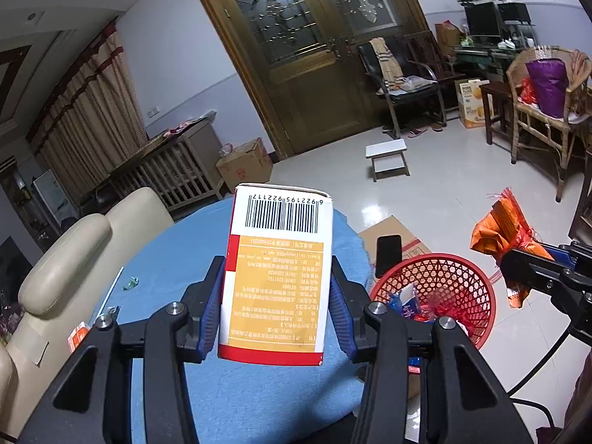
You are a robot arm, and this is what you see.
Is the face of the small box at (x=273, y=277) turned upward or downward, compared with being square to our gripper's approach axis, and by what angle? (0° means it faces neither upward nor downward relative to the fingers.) 35 degrees upward
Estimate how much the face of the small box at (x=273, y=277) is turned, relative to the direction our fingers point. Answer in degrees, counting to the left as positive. -2
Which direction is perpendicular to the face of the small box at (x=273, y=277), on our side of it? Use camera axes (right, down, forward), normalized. x=0.13, y=-0.26, z=-0.96
